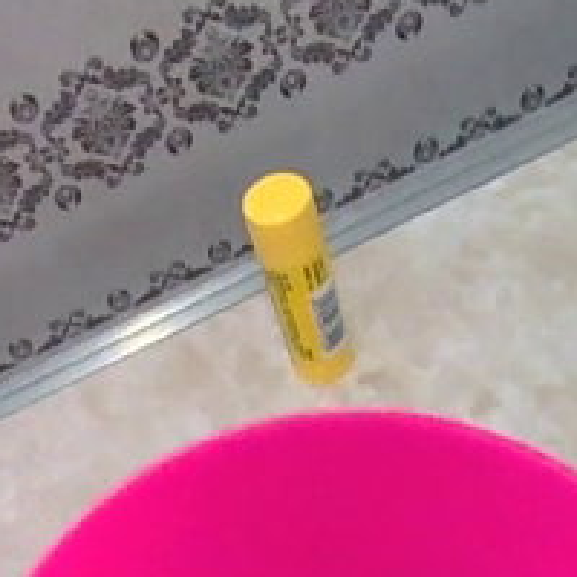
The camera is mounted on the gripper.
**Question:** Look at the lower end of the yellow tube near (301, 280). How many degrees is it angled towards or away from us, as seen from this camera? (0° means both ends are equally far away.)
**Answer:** away by 47°

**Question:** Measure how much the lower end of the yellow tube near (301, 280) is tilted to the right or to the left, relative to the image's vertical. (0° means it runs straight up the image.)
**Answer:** right by 18°

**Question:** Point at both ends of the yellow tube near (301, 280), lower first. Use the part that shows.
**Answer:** (333, 382) and (267, 176)

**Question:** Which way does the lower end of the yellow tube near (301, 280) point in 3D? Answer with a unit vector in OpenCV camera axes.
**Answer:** [0.23, 0.65, 0.73]

